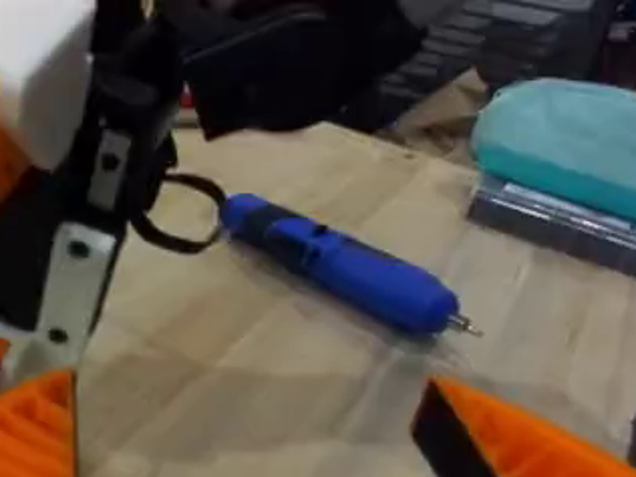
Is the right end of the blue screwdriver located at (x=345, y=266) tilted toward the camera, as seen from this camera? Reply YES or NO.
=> YES
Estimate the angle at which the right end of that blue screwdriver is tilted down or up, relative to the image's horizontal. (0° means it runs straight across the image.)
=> down by 27 deg
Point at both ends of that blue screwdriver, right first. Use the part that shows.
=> (x=478, y=335) and (x=223, y=204)
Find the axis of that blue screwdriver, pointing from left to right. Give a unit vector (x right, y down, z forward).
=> (0.81, 0.44, -0.40)
